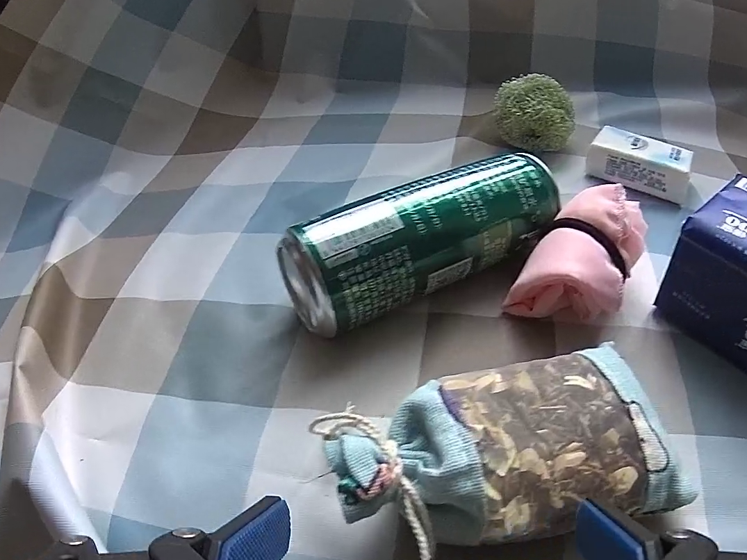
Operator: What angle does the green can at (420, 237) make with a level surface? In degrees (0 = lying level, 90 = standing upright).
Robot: 1 degree
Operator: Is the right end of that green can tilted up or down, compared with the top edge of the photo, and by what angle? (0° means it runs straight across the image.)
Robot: 24 degrees up
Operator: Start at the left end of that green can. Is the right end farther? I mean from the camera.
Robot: Yes
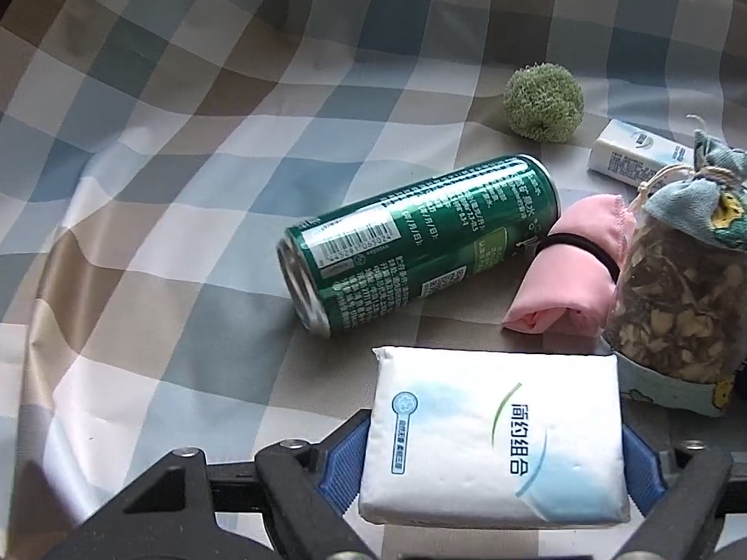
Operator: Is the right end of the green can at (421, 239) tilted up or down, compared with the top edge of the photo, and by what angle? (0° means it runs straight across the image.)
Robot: 24 degrees up
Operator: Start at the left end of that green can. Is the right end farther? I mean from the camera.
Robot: Yes
